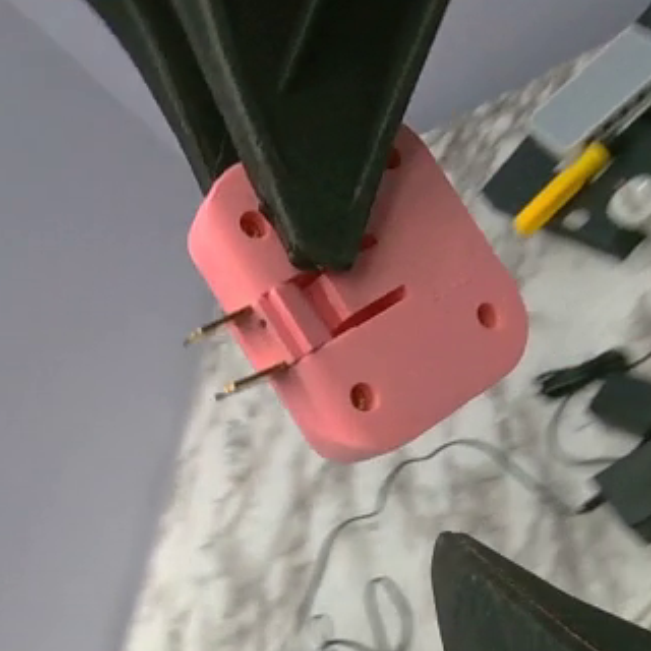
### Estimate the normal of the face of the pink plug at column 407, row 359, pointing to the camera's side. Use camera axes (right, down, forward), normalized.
(0.38, -0.30, -0.87)

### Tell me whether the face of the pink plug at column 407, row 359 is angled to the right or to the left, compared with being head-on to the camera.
right

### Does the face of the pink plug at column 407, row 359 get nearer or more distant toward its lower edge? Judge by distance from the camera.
nearer

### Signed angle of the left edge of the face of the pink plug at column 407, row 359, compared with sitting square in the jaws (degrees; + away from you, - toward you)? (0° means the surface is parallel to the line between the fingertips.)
-16

